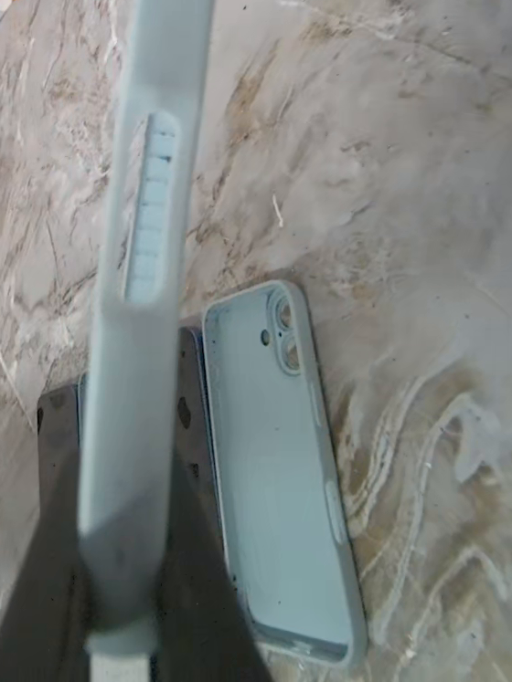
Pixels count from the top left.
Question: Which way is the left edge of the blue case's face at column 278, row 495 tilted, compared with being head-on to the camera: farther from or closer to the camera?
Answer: Farther

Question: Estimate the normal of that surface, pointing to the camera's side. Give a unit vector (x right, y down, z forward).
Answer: x=-0.72, y=0.00, z=-0.69

